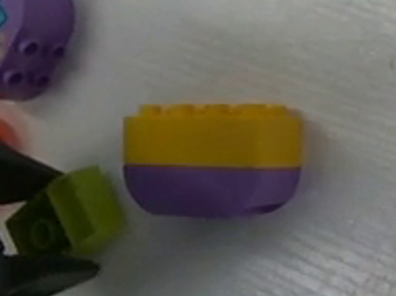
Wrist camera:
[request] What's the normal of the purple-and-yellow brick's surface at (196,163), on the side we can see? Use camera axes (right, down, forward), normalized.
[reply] [-0.57, -0.02, -0.82]
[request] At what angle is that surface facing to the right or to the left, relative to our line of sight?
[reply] 35° to the left
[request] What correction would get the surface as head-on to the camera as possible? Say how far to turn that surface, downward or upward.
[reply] 0°
